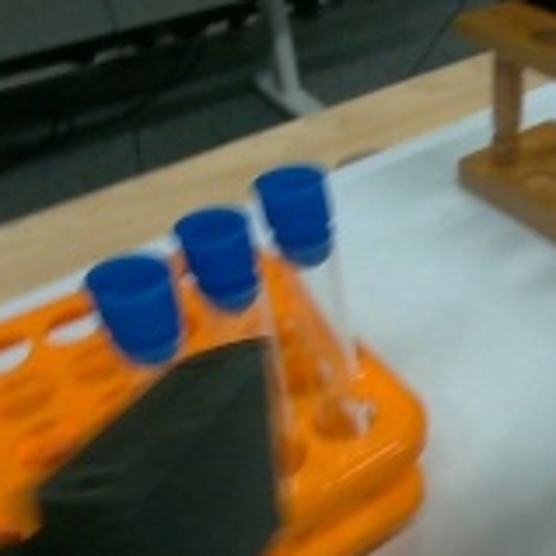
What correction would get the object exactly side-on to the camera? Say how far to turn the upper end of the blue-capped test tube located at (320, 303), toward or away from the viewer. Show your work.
Ends: upper (293, 164); lower (347, 437)
Axis, lower to upper (right, down, forward): x=-0.17, y=-0.78, z=-0.61
Result: Turn it away from the viewer by 41°
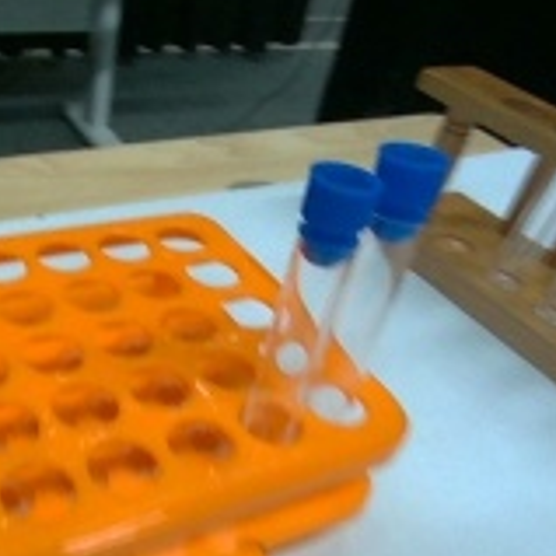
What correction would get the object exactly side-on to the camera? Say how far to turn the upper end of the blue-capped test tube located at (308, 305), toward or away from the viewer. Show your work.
Ends: upper (350, 164); lower (267, 440)
Axis, lower to upper (right, down, forward): x=0.21, y=-0.83, z=-0.52
Result: Turn it away from the viewer by 34°
